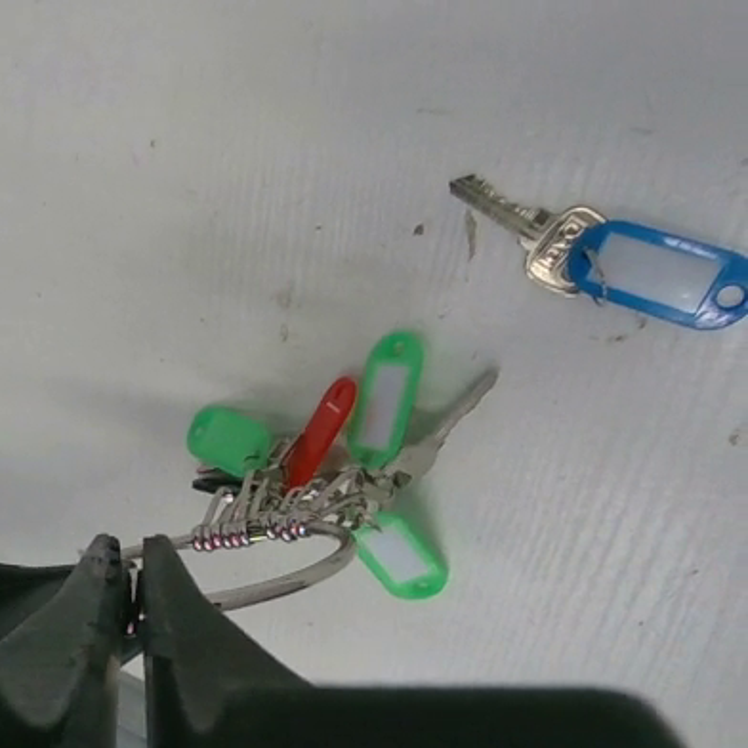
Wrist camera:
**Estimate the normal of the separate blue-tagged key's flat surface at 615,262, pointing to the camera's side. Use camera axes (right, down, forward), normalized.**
x=-0.30, y=0.19, z=-0.94

